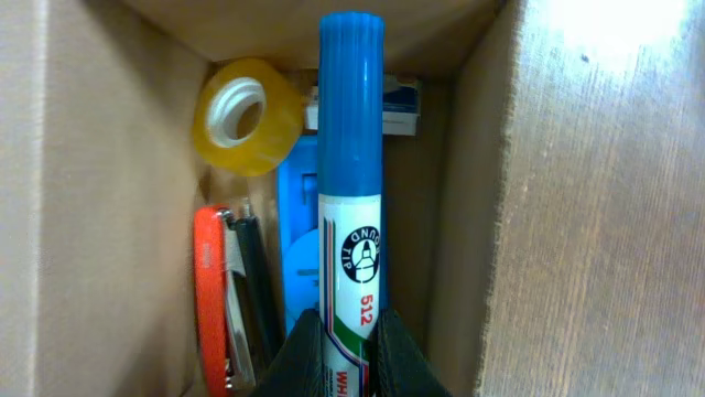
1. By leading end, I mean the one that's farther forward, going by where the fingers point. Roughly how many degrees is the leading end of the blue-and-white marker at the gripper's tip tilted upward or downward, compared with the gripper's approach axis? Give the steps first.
Ends: upper (348, 12); lower (349, 396)
Axis, lower to upper (right, down, forward): x=0.00, y=-1.00, z=-0.07
Fingers: x=0.00, y=-0.44, z=0.90
Result: 68 degrees up
